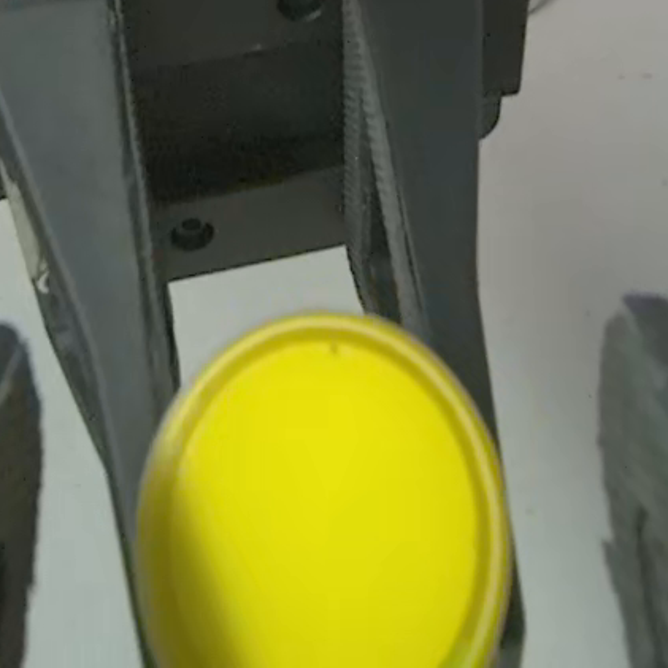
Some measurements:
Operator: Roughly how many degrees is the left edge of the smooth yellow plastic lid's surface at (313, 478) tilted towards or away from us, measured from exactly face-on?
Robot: 3 degrees towards
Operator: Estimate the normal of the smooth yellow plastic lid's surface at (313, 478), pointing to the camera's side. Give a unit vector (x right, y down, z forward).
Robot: (0.07, -0.13, -0.99)
